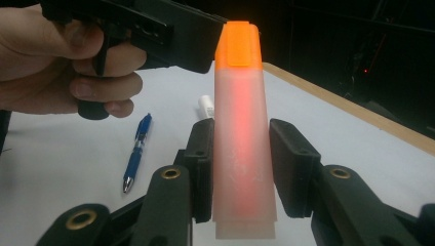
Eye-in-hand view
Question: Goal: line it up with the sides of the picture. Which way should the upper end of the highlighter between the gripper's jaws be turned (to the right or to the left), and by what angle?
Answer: Turn it 2 degrees right

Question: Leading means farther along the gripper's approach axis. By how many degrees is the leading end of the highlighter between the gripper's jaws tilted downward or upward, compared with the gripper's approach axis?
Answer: 51 degrees up

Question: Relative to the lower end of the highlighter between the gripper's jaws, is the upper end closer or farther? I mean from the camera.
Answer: Farther

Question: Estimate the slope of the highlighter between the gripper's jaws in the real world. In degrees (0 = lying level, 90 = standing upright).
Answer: 35 degrees

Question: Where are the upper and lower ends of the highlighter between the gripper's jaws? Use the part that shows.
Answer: (237, 21) and (243, 238)

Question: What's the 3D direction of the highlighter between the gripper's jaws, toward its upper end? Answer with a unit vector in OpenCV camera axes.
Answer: (0.01, -0.93, 0.36)

